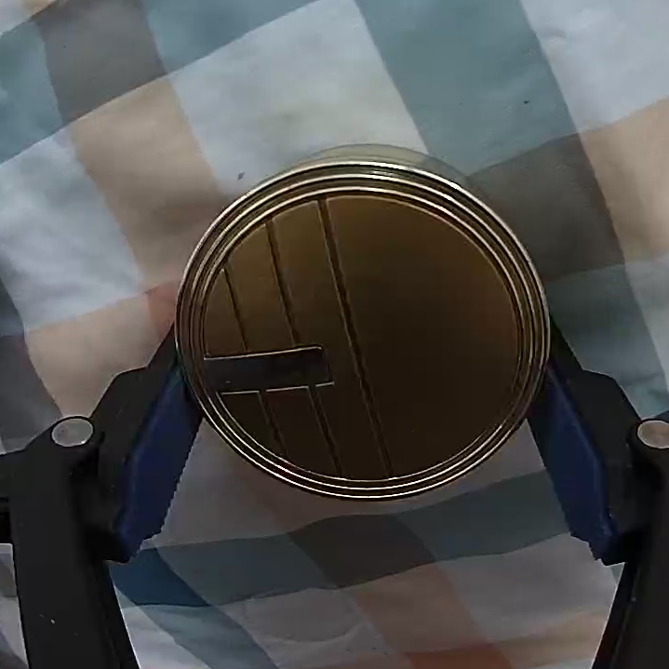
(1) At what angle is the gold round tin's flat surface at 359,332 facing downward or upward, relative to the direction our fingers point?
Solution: 8 degrees upward.
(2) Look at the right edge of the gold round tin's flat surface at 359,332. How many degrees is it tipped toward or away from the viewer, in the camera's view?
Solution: 5 degrees toward the viewer.
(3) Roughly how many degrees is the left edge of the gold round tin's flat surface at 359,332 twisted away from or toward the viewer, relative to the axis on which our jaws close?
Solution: 5 degrees away from the viewer.
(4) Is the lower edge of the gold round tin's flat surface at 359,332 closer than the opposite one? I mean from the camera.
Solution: No.
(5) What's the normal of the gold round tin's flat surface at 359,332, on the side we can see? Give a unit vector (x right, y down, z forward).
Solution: [-0.13, 0.39, -0.91]
